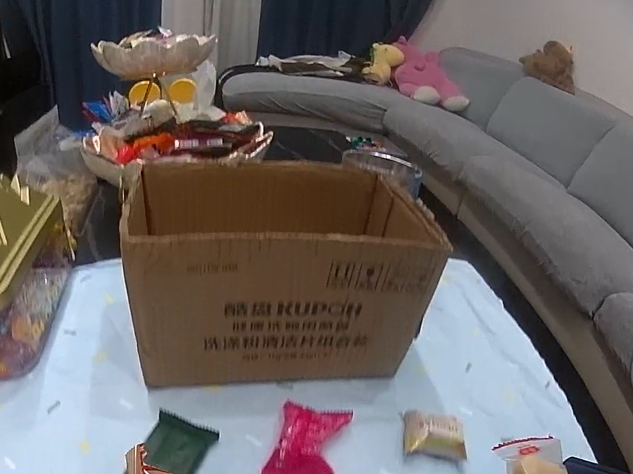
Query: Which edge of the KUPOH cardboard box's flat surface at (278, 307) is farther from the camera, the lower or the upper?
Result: Lower
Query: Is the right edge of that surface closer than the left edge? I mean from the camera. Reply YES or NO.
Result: NO
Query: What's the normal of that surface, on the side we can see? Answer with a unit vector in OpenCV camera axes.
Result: [0.22, 0.51, -0.83]
